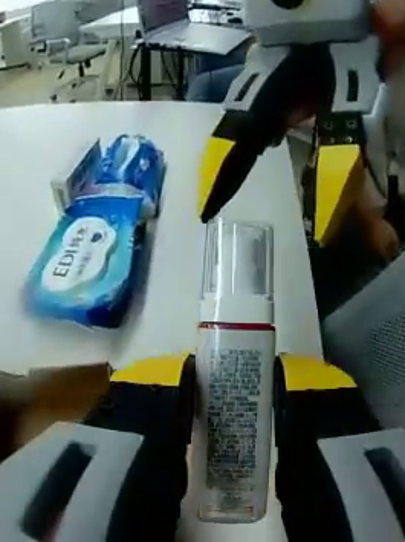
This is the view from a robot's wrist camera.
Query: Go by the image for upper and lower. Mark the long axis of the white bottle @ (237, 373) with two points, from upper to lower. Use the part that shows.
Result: (239, 218) and (235, 523)
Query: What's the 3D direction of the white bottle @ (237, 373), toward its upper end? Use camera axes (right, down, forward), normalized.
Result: x=0.05, y=-0.96, z=0.27
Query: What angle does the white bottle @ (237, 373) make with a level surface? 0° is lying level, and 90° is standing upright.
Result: 20°
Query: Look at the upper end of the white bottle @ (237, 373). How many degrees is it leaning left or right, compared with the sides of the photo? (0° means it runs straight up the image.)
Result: 1° right
